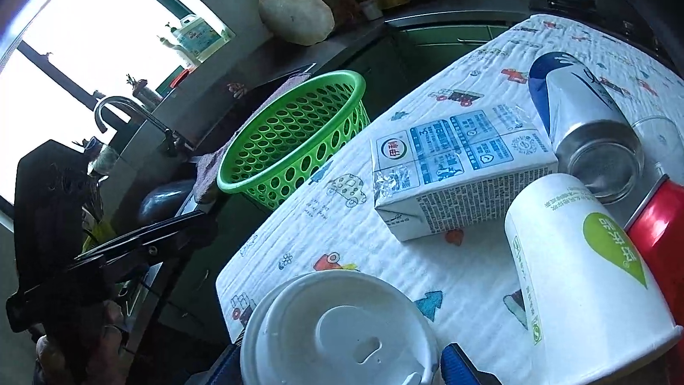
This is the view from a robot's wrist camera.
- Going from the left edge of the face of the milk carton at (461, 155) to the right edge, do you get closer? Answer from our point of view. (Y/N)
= Y
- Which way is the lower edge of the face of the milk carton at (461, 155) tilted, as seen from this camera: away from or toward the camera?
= Toward the camera.
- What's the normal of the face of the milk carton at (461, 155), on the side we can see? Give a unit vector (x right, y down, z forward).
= x=-0.52, y=-0.60, z=-0.61
